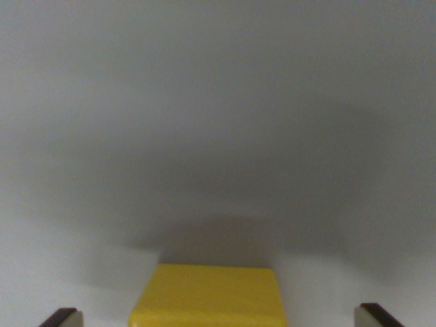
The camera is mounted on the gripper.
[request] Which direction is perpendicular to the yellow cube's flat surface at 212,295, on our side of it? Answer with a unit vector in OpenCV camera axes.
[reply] [0.04, -0.99, -0.11]
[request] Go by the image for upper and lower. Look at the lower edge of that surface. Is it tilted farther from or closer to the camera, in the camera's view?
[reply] closer to the camera
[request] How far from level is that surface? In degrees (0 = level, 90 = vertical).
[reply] 88 degrees
